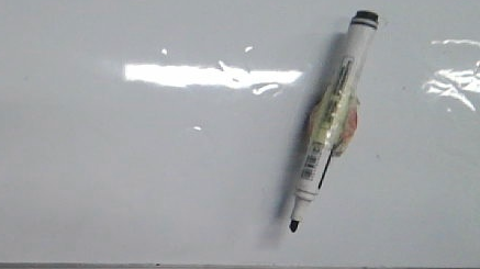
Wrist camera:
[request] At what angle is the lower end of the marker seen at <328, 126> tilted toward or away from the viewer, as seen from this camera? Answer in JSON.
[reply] {"direction": "toward", "degrees": 4}
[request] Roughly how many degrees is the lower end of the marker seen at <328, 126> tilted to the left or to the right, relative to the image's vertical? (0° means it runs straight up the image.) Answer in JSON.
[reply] {"direction": "left", "degrees": 19}
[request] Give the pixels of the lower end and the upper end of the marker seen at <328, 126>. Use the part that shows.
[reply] <292, 231> and <368, 11>
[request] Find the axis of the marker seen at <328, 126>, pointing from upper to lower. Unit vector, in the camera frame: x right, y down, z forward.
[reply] (-0.29, 0.96, -0.02)
